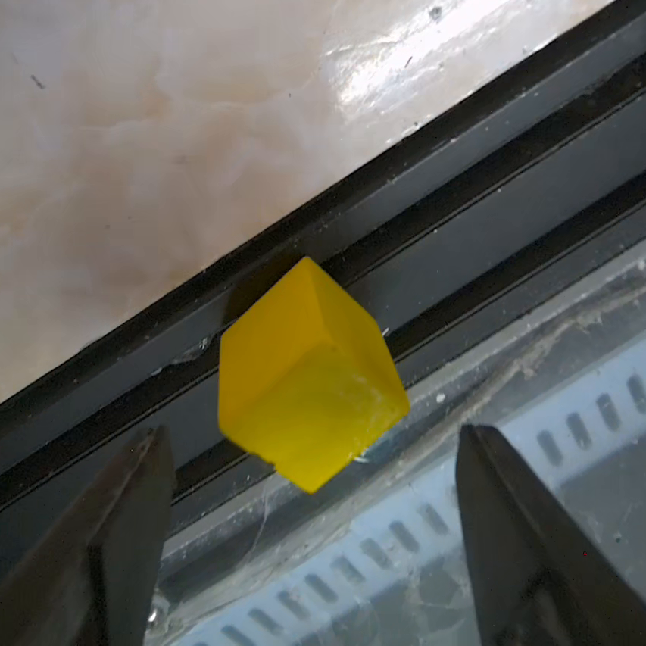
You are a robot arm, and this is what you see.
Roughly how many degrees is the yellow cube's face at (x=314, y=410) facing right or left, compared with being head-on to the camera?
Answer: 8° right
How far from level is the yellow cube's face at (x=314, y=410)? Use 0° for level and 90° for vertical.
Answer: 4°
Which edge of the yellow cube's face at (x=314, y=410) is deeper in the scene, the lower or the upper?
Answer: lower
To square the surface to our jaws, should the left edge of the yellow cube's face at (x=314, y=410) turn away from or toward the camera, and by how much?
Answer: turn it 5° away from the camera
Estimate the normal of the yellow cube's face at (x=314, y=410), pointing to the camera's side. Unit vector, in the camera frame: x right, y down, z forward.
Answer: (0.11, 0.61, -0.79)
